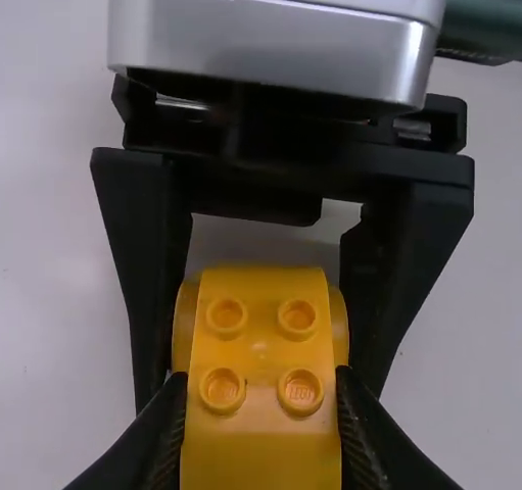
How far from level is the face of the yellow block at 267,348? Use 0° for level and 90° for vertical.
4 degrees.
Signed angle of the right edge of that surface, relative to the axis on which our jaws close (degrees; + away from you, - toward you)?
1
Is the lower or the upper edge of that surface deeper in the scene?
Upper.
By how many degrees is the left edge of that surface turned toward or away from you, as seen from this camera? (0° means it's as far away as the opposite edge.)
2 degrees toward.
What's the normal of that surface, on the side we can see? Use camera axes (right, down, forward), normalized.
[0.02, -0.60, -0.80]
